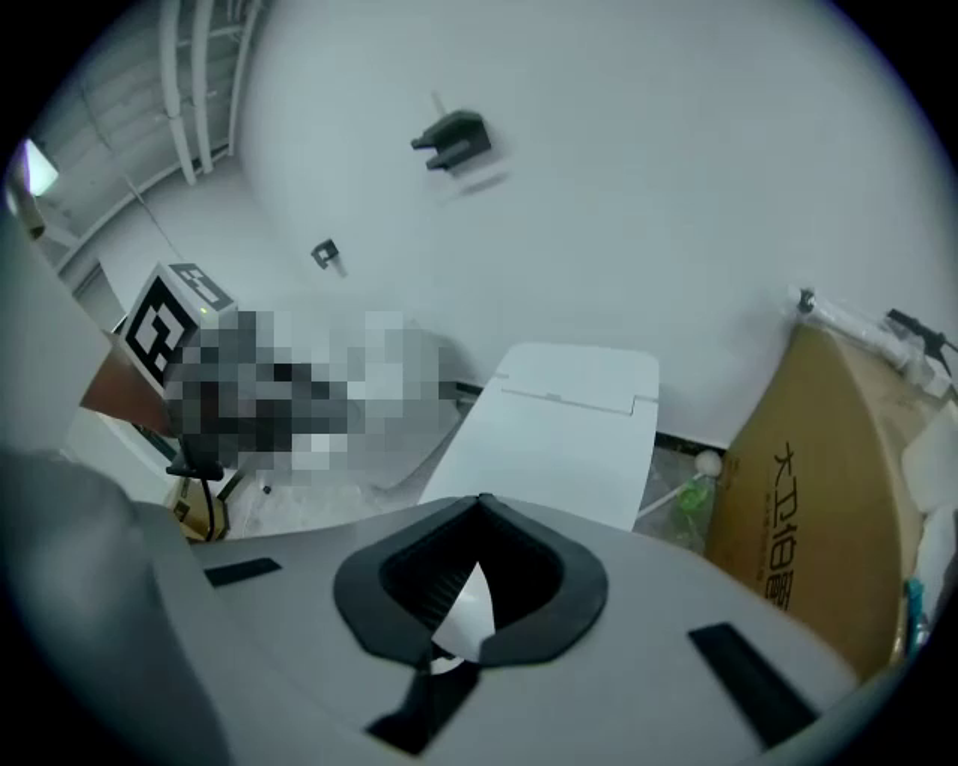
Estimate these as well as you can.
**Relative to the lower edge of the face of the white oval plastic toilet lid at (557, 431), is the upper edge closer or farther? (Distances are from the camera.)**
farther

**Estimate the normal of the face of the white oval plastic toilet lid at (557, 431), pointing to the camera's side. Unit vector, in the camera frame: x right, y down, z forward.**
[-0.35, -0.67, -0.66]

